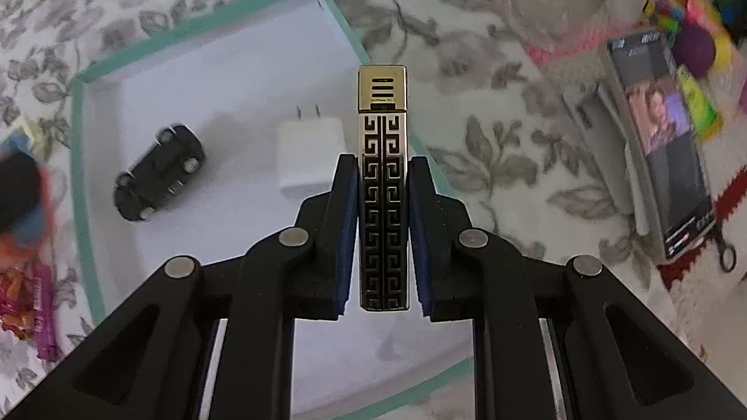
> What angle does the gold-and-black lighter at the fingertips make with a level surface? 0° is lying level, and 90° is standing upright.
18°.
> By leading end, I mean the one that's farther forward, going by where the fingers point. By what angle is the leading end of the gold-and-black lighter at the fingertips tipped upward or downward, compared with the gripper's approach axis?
56° up.
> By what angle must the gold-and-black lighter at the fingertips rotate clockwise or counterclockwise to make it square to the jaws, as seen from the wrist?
Turn it 1° CW.
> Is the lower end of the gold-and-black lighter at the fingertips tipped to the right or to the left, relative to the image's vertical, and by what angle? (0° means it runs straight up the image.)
1° right.
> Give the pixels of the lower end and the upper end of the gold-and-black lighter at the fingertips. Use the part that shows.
(385, 310) and (383, 65)
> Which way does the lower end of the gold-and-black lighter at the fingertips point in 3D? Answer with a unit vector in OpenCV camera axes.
x=0.01, y=1.00, z=0.05
